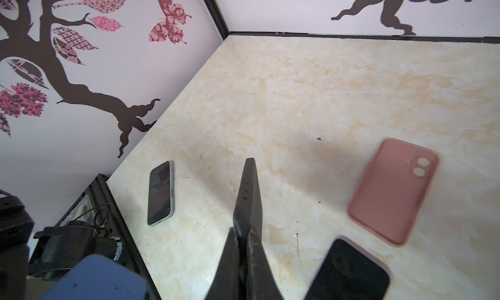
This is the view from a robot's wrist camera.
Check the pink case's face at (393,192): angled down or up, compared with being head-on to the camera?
Up.
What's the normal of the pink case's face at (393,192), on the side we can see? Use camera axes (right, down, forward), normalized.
x=-0.37, y=-0.46, z=-0.81
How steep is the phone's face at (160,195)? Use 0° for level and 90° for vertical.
1°.
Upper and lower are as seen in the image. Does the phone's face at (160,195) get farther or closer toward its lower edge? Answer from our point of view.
Closer.
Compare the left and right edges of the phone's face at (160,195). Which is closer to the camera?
Right.
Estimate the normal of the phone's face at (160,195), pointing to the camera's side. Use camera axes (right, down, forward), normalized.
x=-0.36, y=-0.45, z=-0.82
